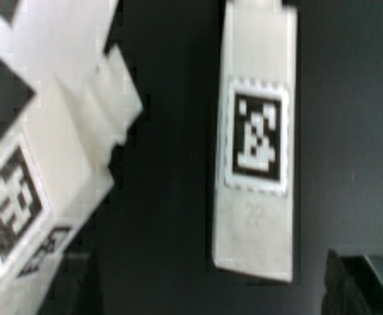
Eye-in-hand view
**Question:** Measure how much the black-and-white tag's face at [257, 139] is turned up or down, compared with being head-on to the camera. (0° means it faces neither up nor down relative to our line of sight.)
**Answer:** Up by 9 deg

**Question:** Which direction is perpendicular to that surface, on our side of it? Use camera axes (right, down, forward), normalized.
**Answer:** [-0.03, -0.12, -0.99]

